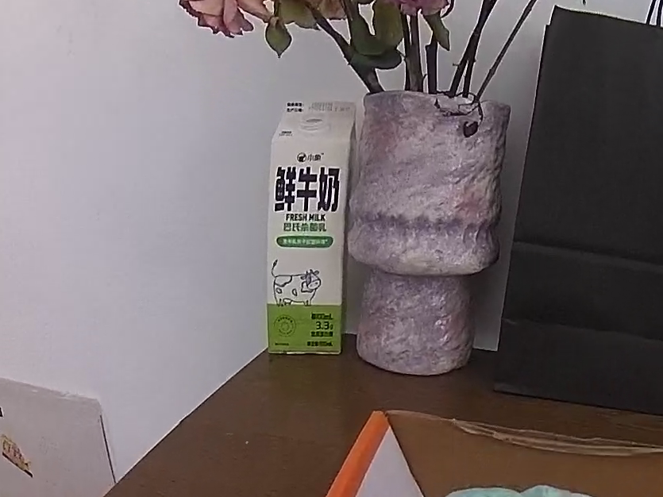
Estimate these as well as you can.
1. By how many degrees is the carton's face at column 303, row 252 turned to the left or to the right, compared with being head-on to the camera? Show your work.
Normal (right, down, forward): x=-0.12, y=0.17, z=-0.98
Result: 10 degrees to the left.
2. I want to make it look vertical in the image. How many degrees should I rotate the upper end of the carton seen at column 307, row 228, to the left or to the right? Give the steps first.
Ends: upper column 312, row 100; lower column 309, row 356
Result: Turn it 1 degree to the left.
